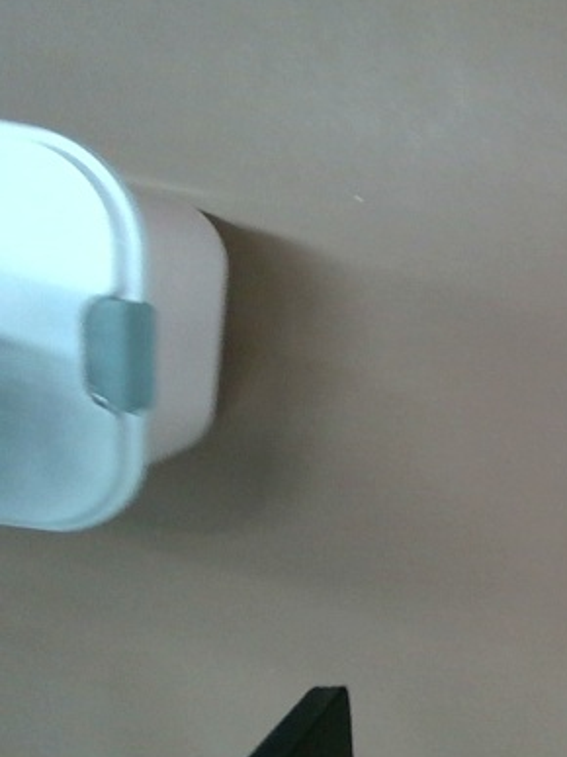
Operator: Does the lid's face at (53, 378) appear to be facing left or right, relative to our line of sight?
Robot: Left.
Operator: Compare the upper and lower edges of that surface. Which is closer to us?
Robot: Upper.
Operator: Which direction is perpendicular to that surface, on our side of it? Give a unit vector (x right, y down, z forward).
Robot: (-0.47, 0.12, -0.88)
